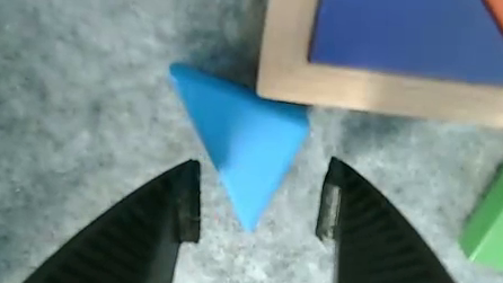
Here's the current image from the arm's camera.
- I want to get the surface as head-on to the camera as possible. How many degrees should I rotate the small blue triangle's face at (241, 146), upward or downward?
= turn it 29° up
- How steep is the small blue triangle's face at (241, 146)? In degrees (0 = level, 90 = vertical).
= 4°
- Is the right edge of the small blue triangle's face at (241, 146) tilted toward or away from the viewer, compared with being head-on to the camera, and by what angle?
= 6° toward
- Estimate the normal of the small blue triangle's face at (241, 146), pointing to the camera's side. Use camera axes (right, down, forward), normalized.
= (-0.07, 0.48, -0.87)
